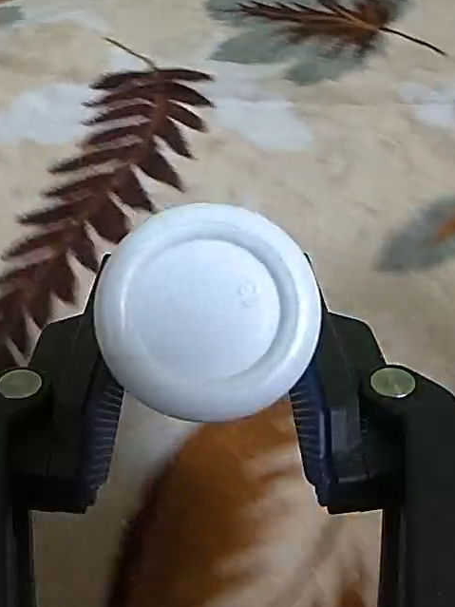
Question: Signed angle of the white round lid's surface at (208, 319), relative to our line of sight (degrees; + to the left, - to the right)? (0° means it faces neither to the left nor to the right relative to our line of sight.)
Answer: -6

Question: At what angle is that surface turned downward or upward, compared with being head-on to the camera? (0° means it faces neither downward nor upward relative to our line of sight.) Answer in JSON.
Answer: {"direction": "up", "degrees": 5}

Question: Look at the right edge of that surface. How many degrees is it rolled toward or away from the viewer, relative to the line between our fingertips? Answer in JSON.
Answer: {"direction": "away", "degrees": 5}

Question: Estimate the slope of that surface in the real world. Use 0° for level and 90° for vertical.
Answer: 25°

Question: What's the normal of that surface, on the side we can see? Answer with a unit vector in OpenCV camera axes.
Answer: (0.14, -0.11, -0.98)

